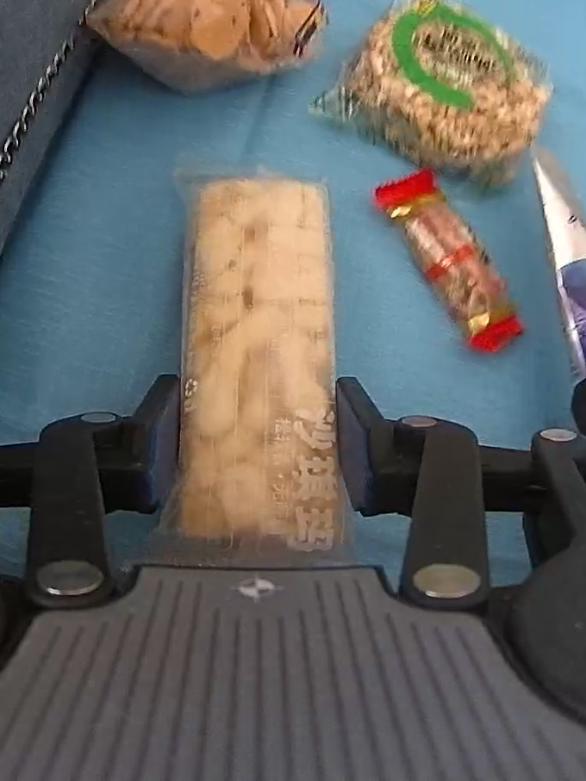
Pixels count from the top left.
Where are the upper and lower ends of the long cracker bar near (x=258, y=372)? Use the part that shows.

(x=261, y=176) and (x=255, y=566)

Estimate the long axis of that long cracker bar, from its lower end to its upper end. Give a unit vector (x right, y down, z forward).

[-0.01, -0.94, 0.34]

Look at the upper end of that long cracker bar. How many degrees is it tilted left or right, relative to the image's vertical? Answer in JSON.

{"direction": "right", "degrees": 1}

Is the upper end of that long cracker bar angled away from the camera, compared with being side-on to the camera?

yep

